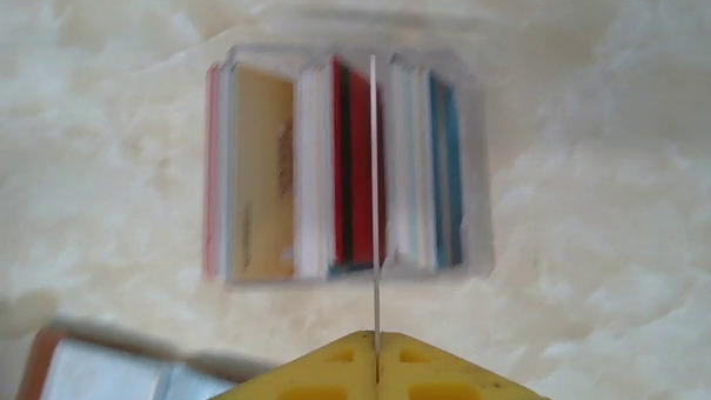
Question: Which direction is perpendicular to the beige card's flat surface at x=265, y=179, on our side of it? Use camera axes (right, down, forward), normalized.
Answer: (0.77, -0.10, -0.63)

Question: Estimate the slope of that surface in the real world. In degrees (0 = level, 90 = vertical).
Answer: 57 degrees.

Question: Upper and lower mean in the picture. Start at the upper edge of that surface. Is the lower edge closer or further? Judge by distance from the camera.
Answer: Closer.

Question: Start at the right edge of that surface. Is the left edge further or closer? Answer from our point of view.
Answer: Closer.

